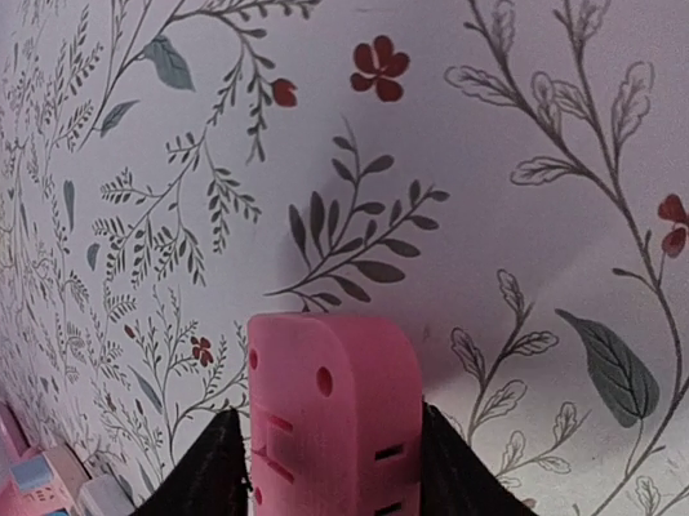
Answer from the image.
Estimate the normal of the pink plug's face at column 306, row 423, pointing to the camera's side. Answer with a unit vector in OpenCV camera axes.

x=-0.76, y=0.02, z=-0.65

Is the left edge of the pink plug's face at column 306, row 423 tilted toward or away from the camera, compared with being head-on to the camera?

Away.

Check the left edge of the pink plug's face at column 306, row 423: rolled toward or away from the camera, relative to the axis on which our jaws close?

Away.

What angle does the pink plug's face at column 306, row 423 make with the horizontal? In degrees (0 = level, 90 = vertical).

19°.

